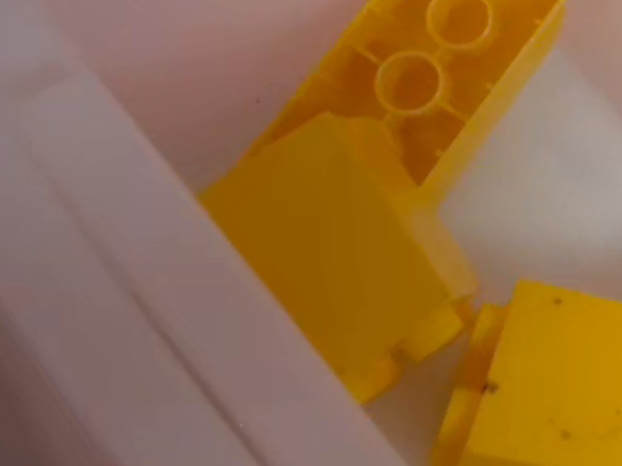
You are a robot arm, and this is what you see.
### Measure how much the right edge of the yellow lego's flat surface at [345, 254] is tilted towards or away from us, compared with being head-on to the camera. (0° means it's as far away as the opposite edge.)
11 degrees towards us

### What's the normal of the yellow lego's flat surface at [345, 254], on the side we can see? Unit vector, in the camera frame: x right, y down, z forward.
x=-0.21, y=-0.02, z=-0.98

